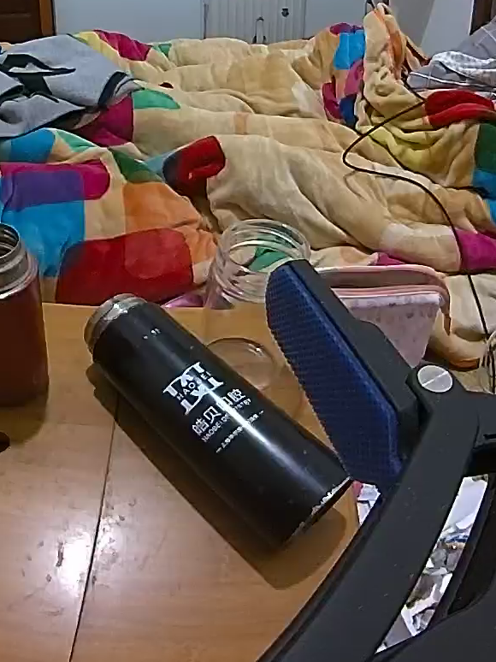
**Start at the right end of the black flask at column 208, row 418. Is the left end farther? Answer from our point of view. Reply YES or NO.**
YES

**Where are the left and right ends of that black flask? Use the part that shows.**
column 97, row 311 and column 322, row 517

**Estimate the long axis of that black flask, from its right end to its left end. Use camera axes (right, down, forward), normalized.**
x=-0.72, y=-0.55, z=0.42

